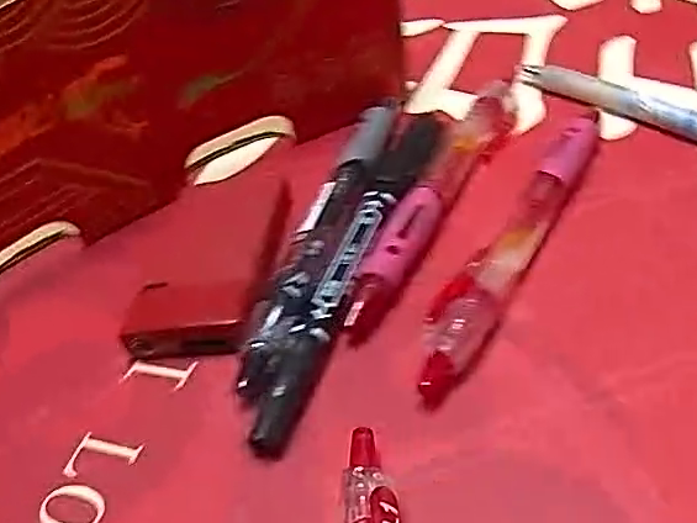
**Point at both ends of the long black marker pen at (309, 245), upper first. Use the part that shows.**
(392, 101) and (234, 394)

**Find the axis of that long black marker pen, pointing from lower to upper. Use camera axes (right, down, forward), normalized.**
(0.29, -0.64, 0.71)

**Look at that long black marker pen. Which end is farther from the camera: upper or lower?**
Upper.

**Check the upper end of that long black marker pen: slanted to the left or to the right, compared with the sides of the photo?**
Right.

